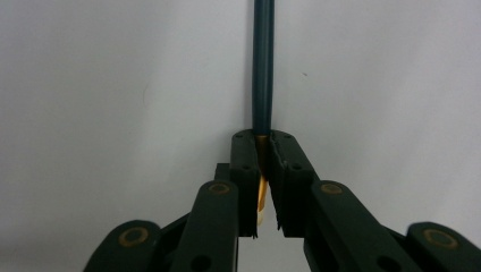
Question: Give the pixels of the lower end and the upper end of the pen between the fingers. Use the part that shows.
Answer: (262, 224) and (262, 0)

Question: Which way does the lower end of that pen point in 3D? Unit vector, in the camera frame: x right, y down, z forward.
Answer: (0.03, 0.95, 0.30)

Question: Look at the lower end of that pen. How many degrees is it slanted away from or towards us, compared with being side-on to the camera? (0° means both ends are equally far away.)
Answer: 15 deg away from us

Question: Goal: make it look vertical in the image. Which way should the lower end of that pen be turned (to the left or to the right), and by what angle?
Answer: 0 deg

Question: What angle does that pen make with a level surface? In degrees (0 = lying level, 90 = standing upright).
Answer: 1 deg

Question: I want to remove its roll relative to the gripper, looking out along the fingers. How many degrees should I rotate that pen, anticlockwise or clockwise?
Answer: Turn it 2 deg clockwise

